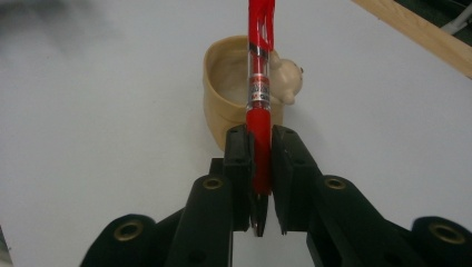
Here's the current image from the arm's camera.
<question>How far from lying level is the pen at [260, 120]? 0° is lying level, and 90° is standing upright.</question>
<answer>17 degrees.</answer>
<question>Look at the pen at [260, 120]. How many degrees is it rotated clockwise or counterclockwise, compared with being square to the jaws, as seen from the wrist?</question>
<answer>0 degrees.</answer>
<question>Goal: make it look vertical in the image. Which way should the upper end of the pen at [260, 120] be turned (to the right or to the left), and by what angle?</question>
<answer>Turn it 1 degree right.</answer>
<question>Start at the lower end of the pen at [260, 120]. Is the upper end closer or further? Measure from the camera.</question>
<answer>Further.</answer>
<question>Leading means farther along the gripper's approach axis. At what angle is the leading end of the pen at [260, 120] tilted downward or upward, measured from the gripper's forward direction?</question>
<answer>62 degrees up.</answer>
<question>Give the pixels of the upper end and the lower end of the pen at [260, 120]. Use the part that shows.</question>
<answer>[258, 0] and [261, 235]</answer>
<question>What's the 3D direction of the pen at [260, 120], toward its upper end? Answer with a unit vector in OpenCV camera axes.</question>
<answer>x=0.01, y=-0.98, z=0.19</answer>
